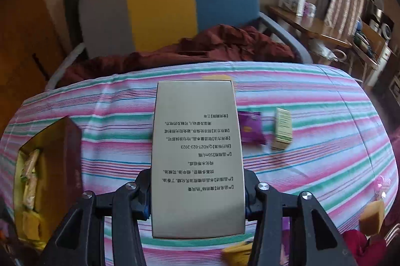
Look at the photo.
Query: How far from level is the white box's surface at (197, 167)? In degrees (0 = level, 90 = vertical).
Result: 13 deg
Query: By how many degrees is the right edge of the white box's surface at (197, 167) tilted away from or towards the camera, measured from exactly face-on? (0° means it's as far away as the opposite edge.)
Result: 1 deg away from the camera
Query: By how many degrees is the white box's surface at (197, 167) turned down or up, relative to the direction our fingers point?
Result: 39 deg up
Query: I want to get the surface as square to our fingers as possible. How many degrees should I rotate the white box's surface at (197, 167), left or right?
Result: Turn it 1 deg left
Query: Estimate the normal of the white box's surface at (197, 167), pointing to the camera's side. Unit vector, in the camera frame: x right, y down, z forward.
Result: [0.04, -0.30, -0.95]
